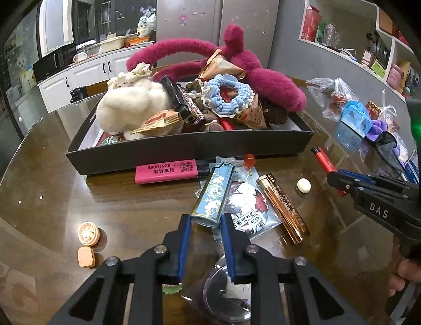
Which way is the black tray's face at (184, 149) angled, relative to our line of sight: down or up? Down.
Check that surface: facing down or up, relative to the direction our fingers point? Down.
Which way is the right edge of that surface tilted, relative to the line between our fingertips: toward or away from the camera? Away from the camera.
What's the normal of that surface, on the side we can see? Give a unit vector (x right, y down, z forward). (0.21, 0.71, -0.67)
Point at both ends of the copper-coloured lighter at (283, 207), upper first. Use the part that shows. (262, 174) and (302, 240)
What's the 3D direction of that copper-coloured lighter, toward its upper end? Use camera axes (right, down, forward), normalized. (-0.38, -0.71, 0.59)
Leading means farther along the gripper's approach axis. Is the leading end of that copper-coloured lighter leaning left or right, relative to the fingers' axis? Left.
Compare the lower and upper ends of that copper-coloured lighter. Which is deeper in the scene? The upper end.
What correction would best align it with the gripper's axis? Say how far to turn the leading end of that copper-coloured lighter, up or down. Turn it 39 degrees down.
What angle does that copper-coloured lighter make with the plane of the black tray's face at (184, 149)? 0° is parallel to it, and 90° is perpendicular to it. 80 degrees.
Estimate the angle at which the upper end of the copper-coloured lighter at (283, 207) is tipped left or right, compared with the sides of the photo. 31 degrees left.
